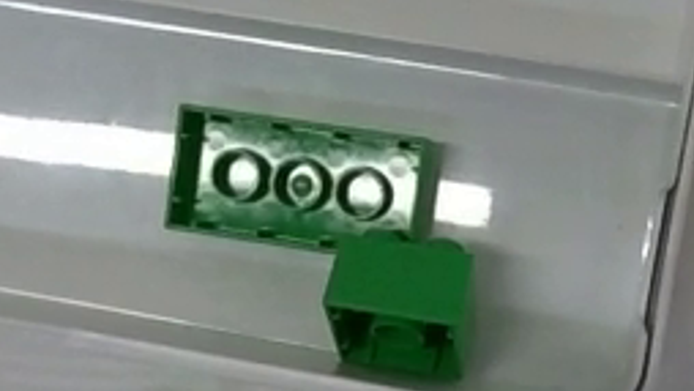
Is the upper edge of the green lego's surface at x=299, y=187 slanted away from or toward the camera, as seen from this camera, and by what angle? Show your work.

Normal (right, down, forward): x=-0.24, y=0.00, z=-0.97
Result: 0 degrees

